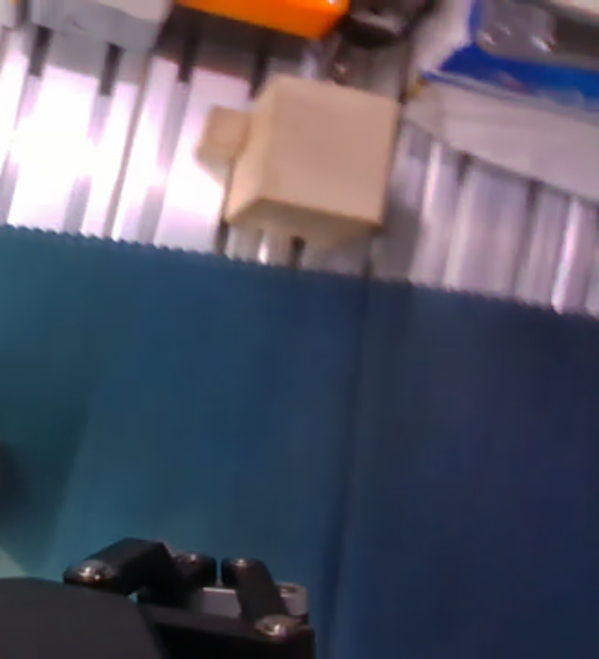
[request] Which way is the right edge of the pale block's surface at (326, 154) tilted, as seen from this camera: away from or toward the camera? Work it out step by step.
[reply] Normal (right, down, forward): [0.27, -0.02, -0.96]
Result: away
